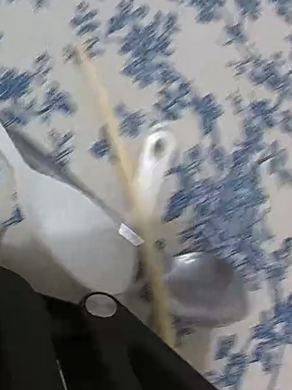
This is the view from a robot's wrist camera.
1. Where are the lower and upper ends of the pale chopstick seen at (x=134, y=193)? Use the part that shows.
(x=168, y=348) and (x=77, y=41)
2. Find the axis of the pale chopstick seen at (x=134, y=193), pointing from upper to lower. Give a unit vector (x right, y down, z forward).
[0.32, 0.90, -0.30]
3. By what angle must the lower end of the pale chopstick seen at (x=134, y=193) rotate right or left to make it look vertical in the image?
turn it left by 16 deg
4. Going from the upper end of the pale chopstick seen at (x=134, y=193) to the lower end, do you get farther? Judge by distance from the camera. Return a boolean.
false
